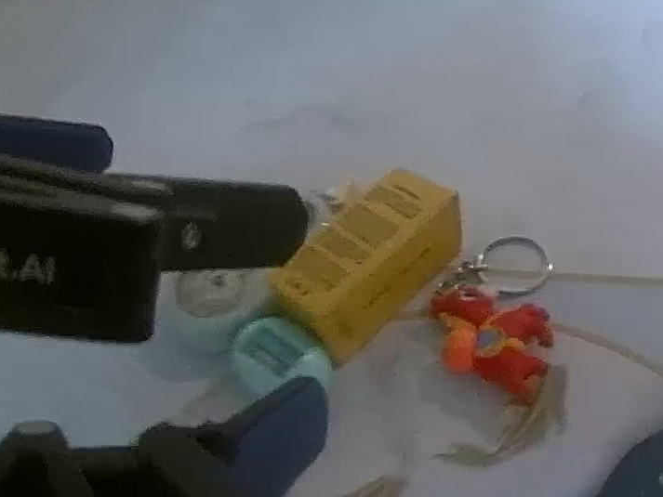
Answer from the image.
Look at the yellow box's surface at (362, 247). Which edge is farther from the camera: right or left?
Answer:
Left
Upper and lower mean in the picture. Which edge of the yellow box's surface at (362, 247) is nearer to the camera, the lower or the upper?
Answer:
Lower
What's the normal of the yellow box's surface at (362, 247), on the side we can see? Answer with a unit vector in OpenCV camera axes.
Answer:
[-0.24, -0.64, -0.74]
